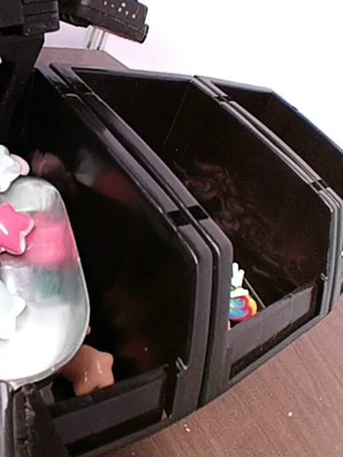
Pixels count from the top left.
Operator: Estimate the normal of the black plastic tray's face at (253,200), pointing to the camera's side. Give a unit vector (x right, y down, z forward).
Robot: [-0.70, 0.14, -0.70]
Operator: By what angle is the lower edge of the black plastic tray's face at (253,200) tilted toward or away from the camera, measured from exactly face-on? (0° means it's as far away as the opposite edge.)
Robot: 7 degrees away from the camera
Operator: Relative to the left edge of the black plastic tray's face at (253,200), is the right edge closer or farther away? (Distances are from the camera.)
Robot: closer
